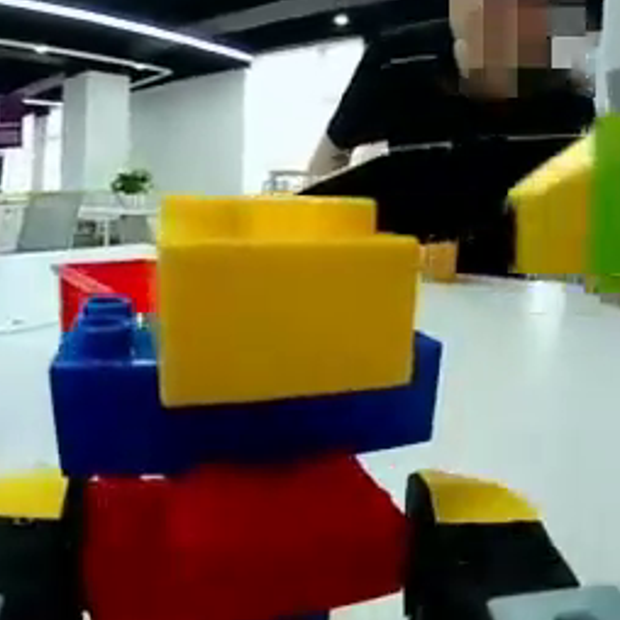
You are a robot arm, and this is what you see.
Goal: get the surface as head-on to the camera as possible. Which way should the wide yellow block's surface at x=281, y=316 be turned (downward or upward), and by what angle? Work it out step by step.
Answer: Normal (right, down, forward): (0.31, 0.24, -0.92)
Result: turn it upward by 15°
